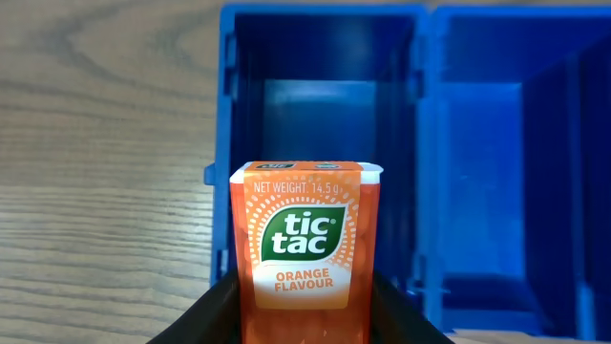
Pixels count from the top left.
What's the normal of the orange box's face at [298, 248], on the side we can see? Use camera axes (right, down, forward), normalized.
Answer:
[0.03, 0.11, -0.99]
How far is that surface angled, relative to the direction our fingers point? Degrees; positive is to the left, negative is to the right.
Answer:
-5
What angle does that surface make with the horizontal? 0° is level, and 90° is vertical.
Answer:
12 degrees
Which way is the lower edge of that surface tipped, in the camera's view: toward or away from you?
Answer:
away
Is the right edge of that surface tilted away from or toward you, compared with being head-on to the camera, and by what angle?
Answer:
1 degree away
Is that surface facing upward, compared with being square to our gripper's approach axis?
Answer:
yes
